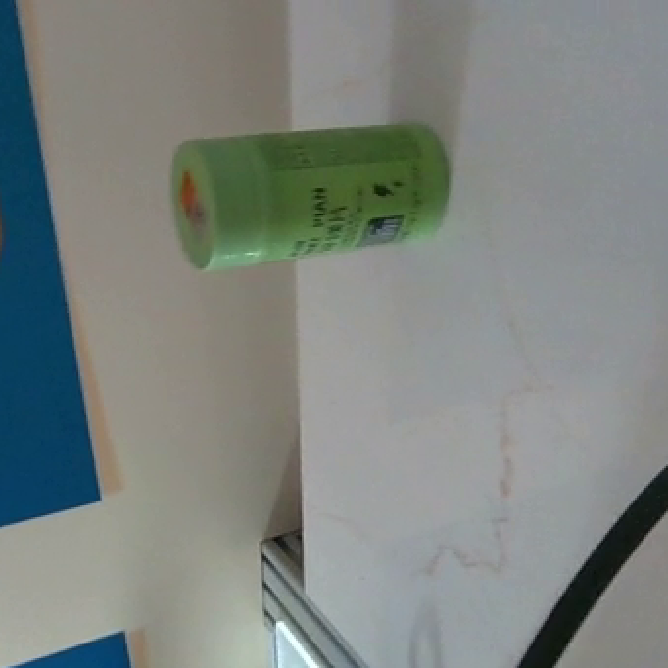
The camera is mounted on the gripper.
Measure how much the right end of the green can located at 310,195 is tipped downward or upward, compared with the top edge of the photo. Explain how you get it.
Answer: Ends: right 448,183; left 174,208
Result: 5° upward
